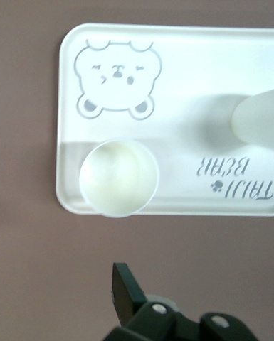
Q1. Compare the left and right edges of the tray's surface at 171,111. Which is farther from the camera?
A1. The right edge

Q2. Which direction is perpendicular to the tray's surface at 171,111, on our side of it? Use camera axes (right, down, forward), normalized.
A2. [0.32, 0.17, -0.93]

